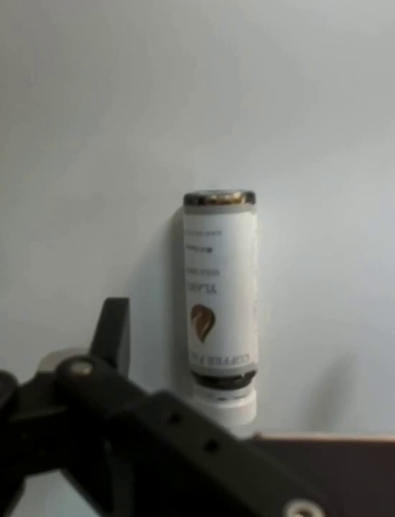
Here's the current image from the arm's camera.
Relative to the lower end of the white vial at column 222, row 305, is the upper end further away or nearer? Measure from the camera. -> nearer
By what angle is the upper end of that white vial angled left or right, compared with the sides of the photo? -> 2 degrees left
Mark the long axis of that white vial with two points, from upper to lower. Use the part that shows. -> column 219, row 189 and column 226, row 426
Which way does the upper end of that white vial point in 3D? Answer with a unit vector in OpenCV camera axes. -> [-0.04, -0.98, -0.19]
